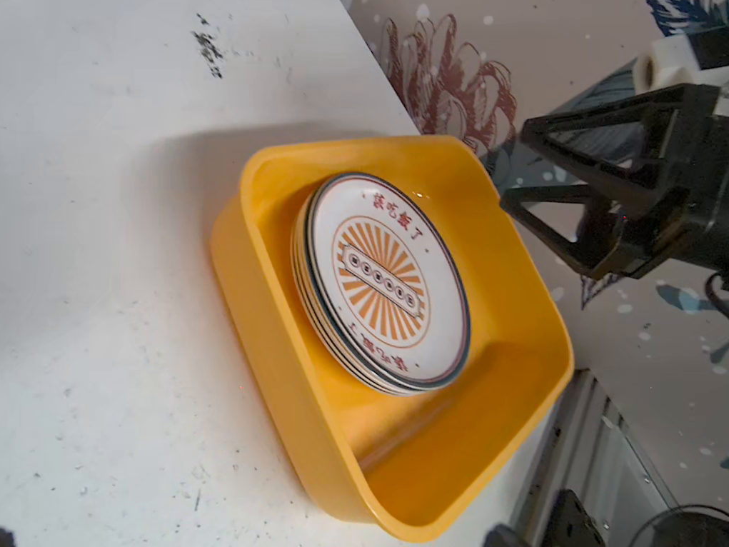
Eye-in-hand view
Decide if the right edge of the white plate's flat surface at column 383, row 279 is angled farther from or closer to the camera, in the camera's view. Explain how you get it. Normal (right, down, forward): (0.69, -0.39, -0.61)
Result: Farther
